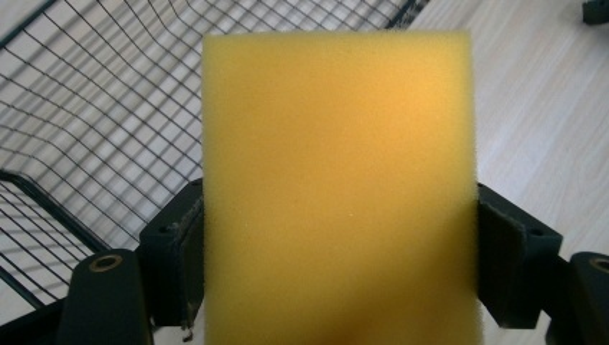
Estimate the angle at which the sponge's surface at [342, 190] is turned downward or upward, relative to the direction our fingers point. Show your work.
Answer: Normal (right, down, forward): x=0.01, y=0.00, z=-1.00
Fingers: x=0.00, y=-0.30, z=0.95
Result: 17 degrees up
